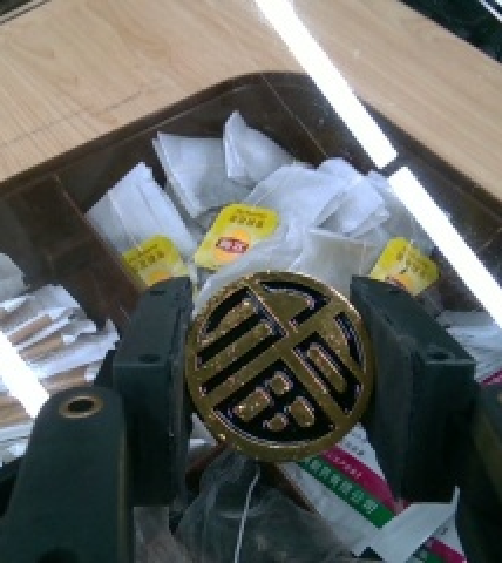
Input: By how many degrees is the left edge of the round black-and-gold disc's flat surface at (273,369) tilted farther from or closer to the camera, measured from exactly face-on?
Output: 3 degrees closer
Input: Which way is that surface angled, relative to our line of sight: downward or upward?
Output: up
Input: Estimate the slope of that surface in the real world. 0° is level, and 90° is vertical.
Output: 12 degrees
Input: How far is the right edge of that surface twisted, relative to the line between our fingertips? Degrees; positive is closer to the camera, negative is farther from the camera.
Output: 2
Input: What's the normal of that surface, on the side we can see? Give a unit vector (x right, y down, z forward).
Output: [0.01, -0.37, -0.93]
